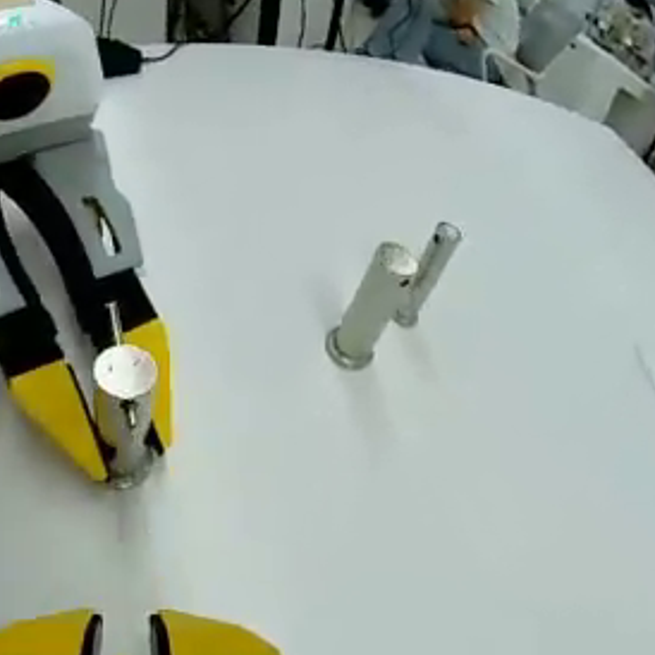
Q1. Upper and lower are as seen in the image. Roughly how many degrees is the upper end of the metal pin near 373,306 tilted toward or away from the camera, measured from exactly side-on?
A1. 41 deg toward.

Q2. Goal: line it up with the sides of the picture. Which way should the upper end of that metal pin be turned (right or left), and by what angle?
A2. Turn it 29 deg left.

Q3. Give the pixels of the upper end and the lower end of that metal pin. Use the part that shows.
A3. 404,247 and 340,365

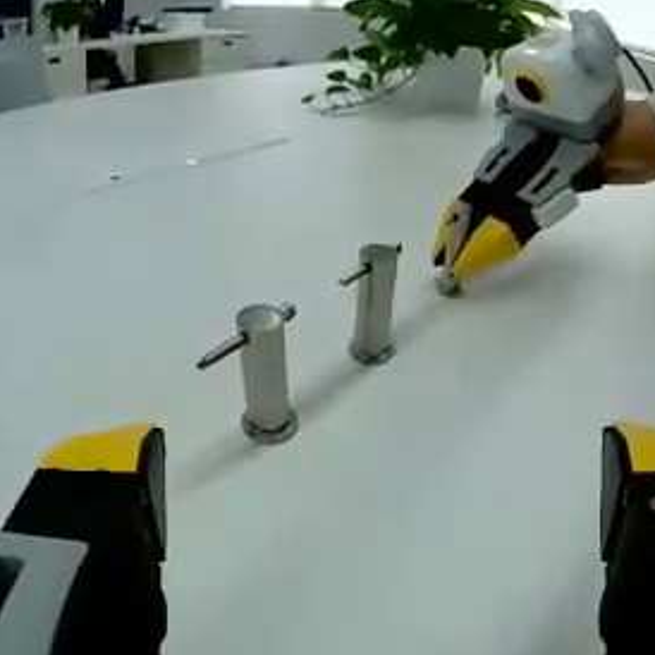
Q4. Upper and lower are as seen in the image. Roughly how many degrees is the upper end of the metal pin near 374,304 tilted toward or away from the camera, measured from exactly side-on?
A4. 34 deg toward.

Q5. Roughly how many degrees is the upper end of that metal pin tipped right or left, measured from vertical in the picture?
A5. 3 deg right.

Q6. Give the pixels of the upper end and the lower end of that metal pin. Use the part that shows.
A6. 378,243 and 371,364

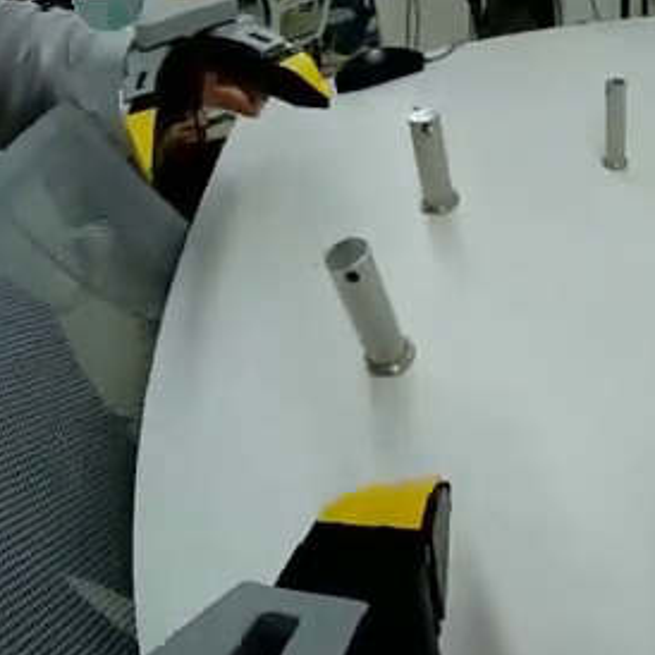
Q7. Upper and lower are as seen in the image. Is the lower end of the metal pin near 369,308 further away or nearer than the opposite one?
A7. Further away.

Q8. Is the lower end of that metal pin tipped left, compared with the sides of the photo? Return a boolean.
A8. False

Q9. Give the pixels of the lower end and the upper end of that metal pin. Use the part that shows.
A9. 398,374 and 342,240

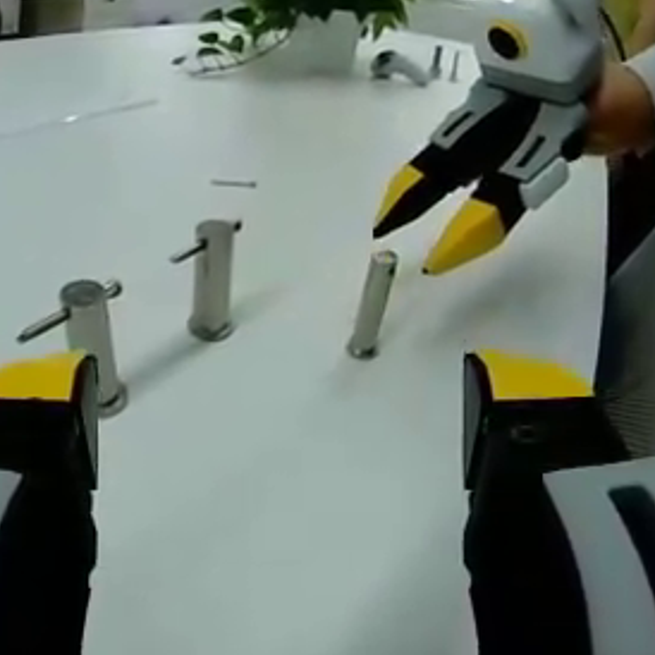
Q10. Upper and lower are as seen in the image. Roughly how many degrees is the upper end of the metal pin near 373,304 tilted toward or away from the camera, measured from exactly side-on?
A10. 34 deg toward.

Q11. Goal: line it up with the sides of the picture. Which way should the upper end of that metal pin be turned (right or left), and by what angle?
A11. Turn it 15 deg left.

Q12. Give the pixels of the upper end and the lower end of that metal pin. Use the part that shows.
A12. 386,250 and 358,358

